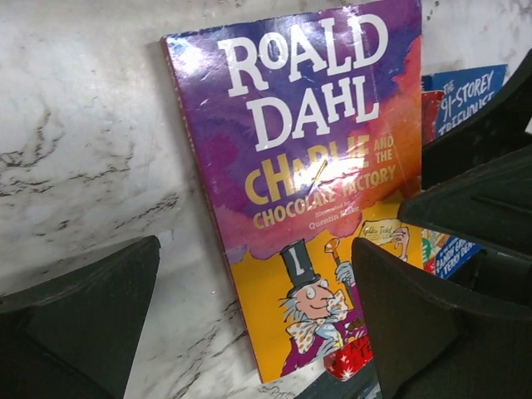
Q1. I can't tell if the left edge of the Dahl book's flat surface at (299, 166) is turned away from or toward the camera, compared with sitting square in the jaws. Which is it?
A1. Toward.

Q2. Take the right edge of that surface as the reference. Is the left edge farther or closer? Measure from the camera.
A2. Closer.

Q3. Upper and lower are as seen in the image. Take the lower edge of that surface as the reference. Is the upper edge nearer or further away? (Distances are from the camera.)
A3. Nearer.

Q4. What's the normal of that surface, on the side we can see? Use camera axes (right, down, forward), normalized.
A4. x=0.37, y=0.24, z=-0.90

